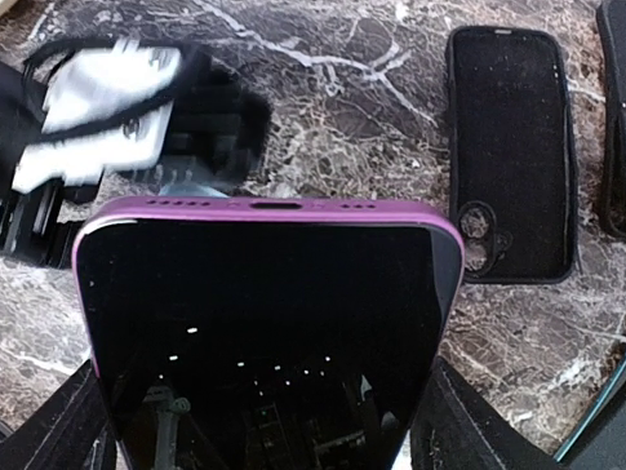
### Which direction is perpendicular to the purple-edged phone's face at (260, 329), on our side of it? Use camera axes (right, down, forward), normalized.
[0.11, 0.43, -0.90]

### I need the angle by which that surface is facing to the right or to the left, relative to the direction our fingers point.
1° right.

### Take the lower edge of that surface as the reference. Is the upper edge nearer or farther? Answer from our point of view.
Nearer.

